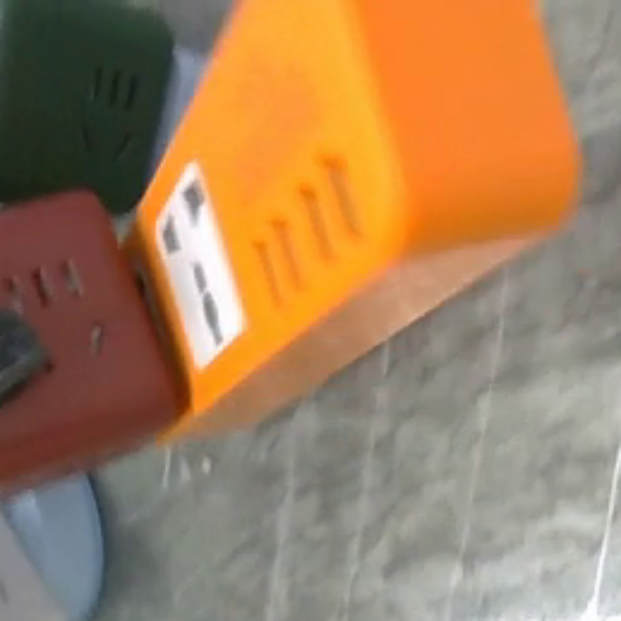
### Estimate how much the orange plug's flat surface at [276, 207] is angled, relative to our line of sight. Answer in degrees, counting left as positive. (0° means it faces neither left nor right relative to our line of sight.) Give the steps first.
Normal (right, down, forward): (-0.87, 0.17, -0.46)
Result: 64

